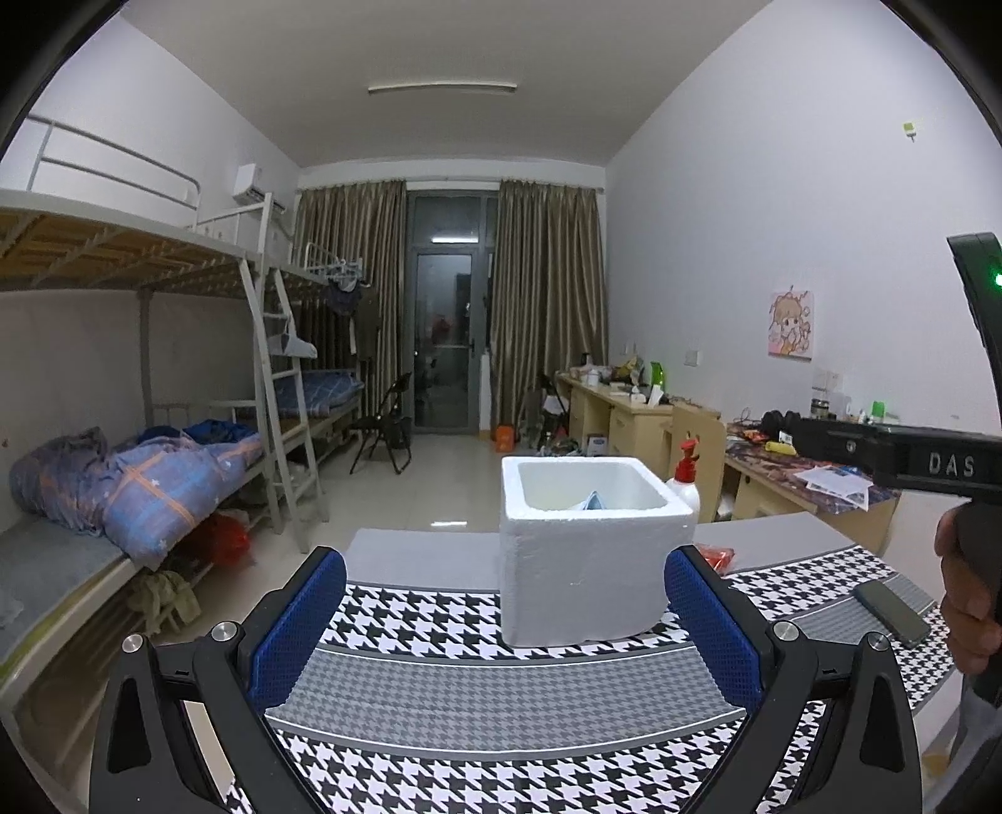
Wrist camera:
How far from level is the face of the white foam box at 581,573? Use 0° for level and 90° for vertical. 88 deg.
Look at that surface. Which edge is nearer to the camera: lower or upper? Upper.
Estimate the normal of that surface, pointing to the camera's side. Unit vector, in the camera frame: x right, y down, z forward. (0.03, 0.21, -0.98)
